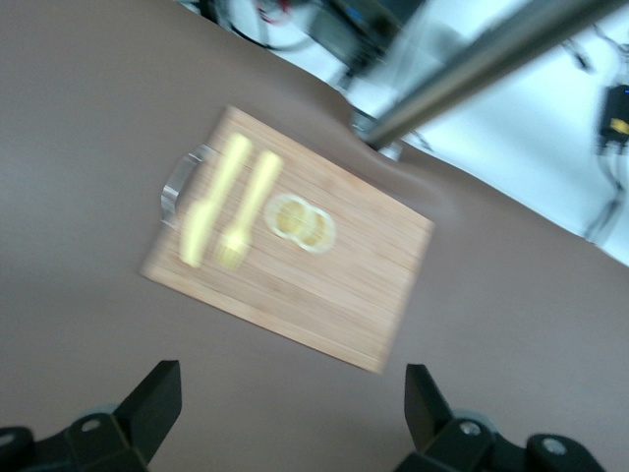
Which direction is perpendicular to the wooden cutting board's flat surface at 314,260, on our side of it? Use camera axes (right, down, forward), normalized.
[0.36, -0.09, -0.93]

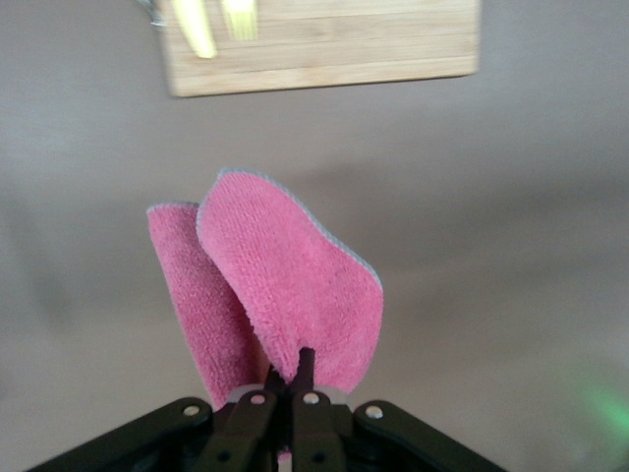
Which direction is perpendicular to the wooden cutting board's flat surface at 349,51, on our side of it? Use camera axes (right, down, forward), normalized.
[0.18, 0.31, -0.93]

